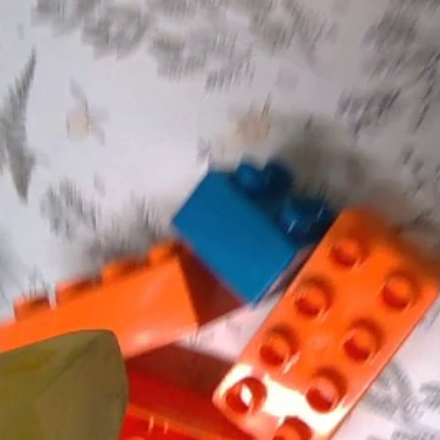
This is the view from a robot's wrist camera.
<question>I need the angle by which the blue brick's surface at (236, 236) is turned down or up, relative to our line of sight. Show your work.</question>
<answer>Normal (right, down, forward): x=-0.49, y=0.07, z=-0.87
Result: down by 6°</answer>
